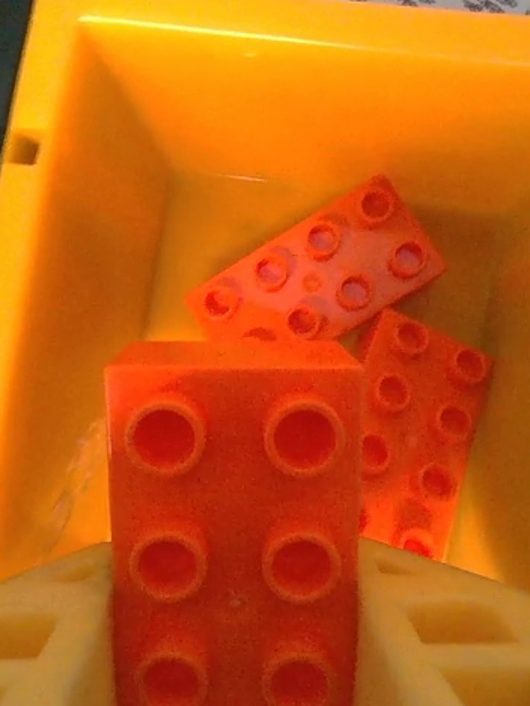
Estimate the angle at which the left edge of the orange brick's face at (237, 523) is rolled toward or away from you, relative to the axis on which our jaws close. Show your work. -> Normal (right, down, forward): x=0.07, y=0.15, z=-0.99
Line between the fingertips: x=1.00, y=-0.02, z=0.07
Result: 0 deg
